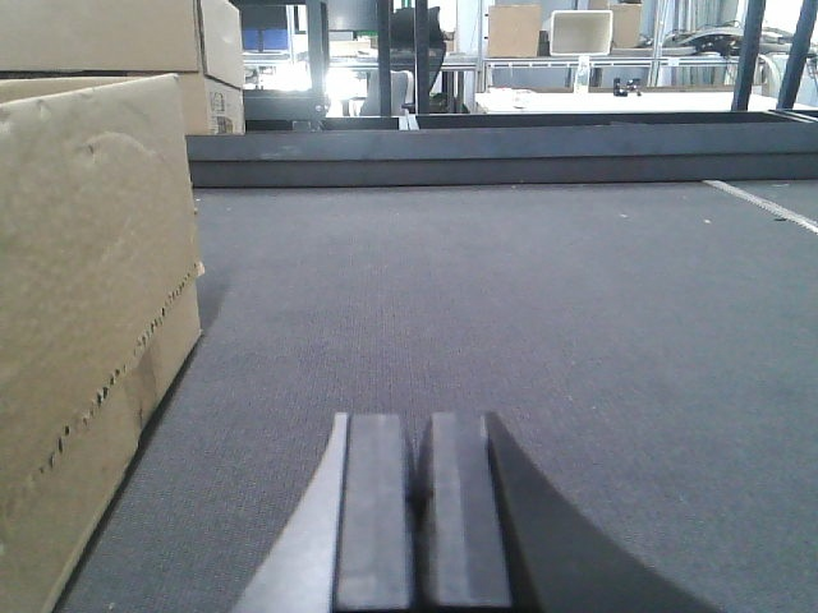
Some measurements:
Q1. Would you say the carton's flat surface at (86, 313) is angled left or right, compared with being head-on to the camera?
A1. Right

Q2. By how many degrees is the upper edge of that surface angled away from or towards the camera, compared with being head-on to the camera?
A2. Towards the camera by 1°

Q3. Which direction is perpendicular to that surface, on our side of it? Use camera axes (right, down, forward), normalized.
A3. x=1.00, y=0.00, z=0.06

